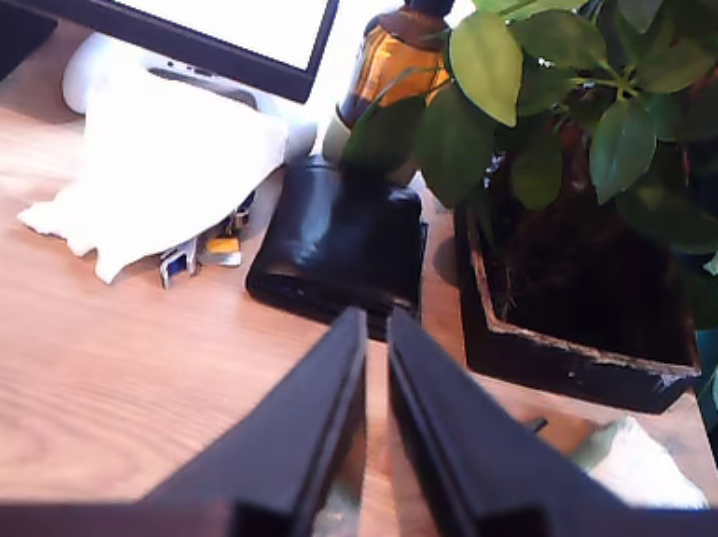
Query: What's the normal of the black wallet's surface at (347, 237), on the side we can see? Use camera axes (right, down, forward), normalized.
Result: [0.30, -0.67, -0.68]
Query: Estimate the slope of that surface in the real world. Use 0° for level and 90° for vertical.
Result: 1°
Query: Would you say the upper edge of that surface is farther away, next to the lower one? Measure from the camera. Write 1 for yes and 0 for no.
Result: 1
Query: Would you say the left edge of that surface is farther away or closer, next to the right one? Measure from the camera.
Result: closer
